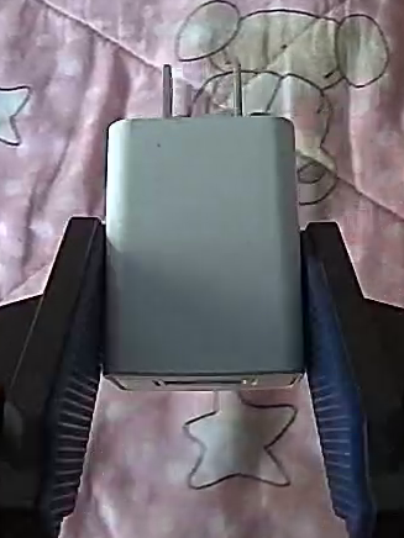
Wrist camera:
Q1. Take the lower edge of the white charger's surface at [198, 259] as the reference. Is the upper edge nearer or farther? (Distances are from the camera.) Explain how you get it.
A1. Normal (right, down, forward): (-0.05, -0.20, -0.98)
Result: Farther.

